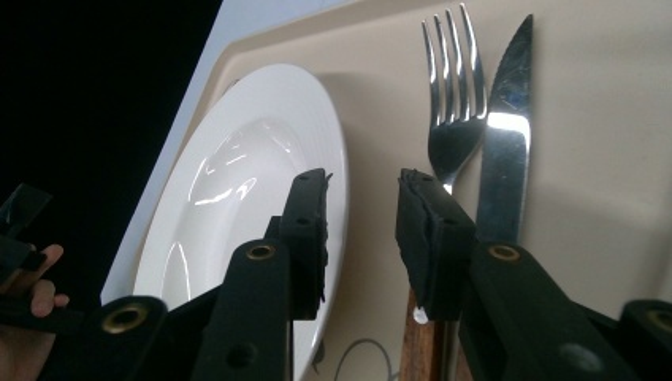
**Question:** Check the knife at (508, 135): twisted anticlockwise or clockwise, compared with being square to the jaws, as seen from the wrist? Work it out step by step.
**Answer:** Ends: upper (517, 17); lower (500, 242)
Axis, lower to upper (right, down, forward): [0.19, -0.95, 0.23]
Fingers: [-0.01, -0.31, 0.95]
Result: clockwise

